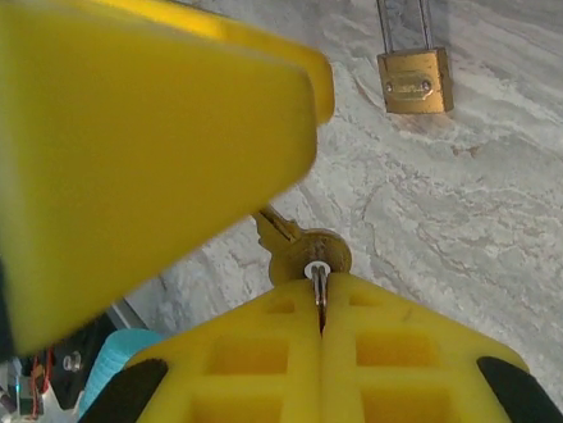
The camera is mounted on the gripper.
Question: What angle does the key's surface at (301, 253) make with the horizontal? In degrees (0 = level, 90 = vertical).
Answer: 44 degrees

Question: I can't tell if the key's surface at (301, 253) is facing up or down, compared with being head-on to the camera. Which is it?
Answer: down

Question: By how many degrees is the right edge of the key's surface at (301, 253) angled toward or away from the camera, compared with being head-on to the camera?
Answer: toward the camera by 8 degrees

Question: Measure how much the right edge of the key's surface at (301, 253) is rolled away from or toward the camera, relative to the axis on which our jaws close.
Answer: toward the camera by 5 degrees

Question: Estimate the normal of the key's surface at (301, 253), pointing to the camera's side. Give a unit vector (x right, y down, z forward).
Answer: (-0.16, 0.36, -0.92)

